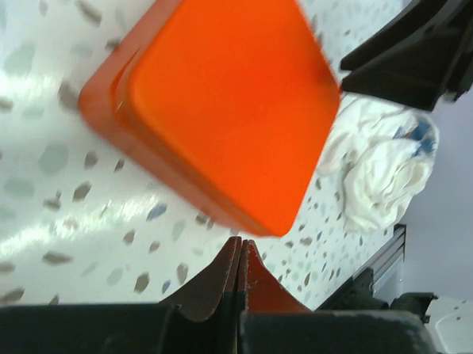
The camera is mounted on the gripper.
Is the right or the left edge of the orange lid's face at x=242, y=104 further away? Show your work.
Normal (right, down, forward): x=0.71, y=0.03, z=-0.71
Result: Right.
